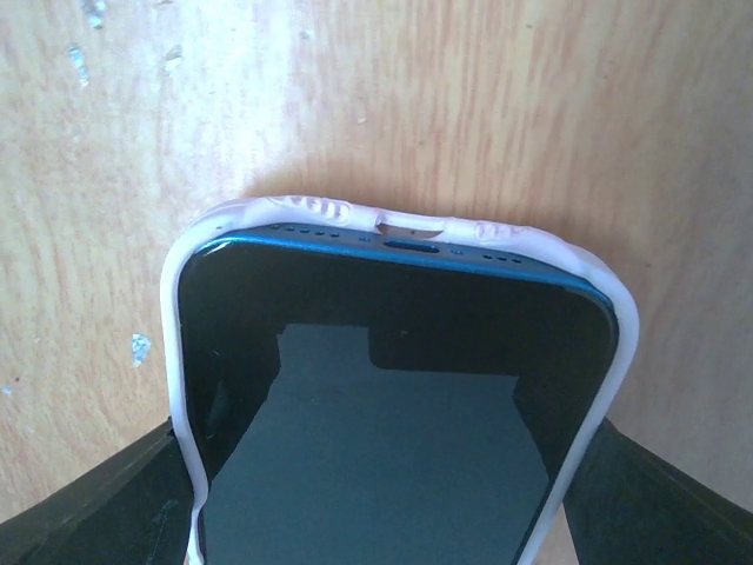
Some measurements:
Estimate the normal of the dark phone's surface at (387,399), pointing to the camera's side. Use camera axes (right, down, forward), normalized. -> (-0.02, 0.47, -0.88)
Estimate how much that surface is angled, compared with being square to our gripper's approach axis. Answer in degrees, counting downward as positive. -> 2
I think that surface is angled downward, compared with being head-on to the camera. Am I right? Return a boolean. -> True
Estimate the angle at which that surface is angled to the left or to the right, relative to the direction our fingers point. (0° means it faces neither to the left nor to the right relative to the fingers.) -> 1° left
